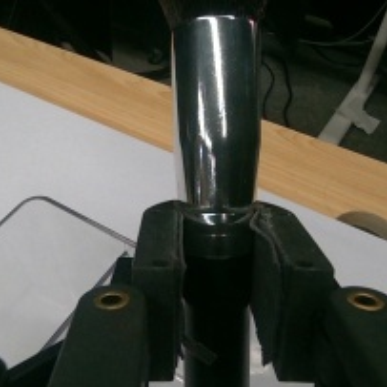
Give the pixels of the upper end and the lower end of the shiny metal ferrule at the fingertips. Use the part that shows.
(214, 16) and (218, 224)
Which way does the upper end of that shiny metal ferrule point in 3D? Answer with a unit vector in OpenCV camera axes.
(-0.03, -1.00, -0.08)
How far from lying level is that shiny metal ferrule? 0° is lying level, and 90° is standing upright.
47°
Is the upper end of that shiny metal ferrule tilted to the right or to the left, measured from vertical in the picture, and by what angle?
1° to the left
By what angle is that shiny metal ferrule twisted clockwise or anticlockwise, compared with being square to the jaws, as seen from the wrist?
2° anticlockwise
